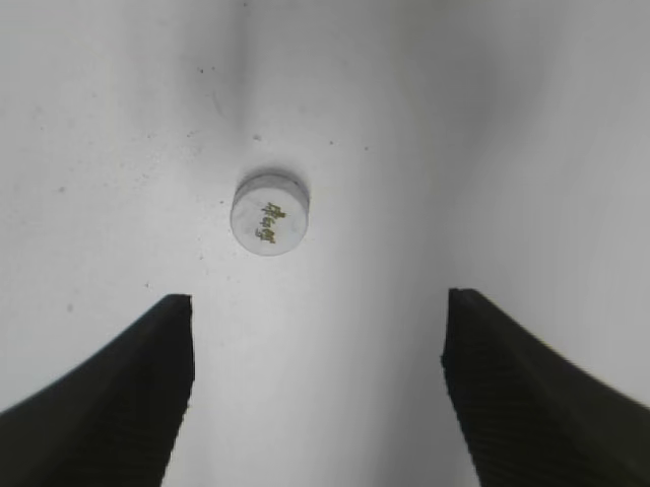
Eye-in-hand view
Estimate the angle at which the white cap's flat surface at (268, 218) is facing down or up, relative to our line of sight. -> Down by 23 degrees
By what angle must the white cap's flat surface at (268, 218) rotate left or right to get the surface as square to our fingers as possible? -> Turn it left by 1 degree
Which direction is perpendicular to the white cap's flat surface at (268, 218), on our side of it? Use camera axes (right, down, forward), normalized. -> [0.05, 0.44, -0.90]
